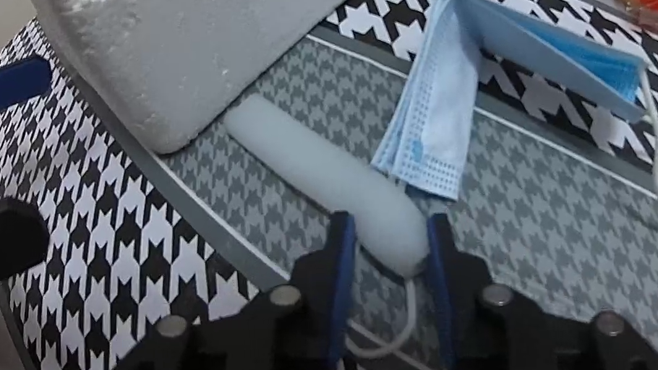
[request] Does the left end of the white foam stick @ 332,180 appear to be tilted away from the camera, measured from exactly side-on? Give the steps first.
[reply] Ends: left 235,102; right 433,253
Axis, right to left (right, down, forward): [-0.69, -0.53, 0.50]
Result: yes
